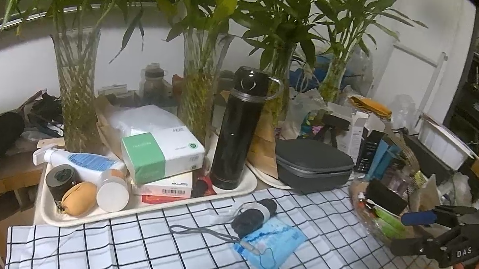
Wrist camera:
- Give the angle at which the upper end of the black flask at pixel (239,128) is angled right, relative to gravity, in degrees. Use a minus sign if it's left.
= 3
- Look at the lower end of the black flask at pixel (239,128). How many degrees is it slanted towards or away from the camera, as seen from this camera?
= away by 22°
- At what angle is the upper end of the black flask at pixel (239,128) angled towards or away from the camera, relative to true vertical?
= away by 3°
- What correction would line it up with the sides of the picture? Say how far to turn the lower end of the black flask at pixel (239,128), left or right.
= turn it right by 18°
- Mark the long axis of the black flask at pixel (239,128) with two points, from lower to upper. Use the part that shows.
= (220,188) and (258,70)
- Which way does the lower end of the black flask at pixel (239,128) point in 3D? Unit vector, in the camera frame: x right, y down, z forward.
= [-0.29, 0.89, 0.36]
